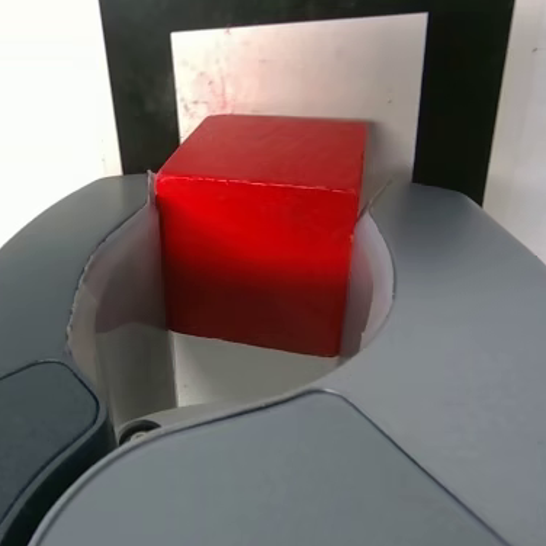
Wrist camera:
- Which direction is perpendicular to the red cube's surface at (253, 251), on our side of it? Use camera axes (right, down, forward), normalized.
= [-0.16, 0.45, -0.88]
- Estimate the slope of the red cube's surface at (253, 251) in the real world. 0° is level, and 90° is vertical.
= 8 deg.
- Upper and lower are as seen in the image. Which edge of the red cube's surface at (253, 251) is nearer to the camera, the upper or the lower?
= Upper.
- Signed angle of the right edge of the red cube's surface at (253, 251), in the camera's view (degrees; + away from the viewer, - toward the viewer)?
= -12
